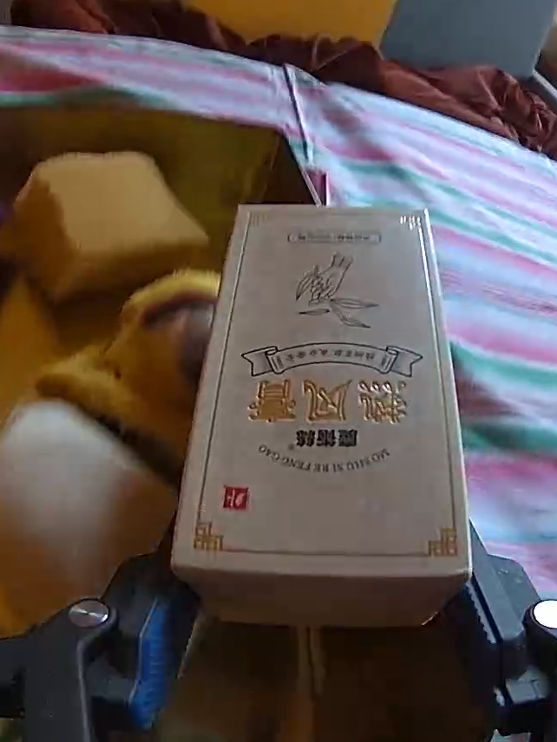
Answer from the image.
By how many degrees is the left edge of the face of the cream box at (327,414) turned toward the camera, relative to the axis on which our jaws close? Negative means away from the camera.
-2
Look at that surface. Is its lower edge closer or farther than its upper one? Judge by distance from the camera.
closer
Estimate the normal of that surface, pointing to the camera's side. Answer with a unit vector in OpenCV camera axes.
x=-0.08, y=-0.60, z=-0.79
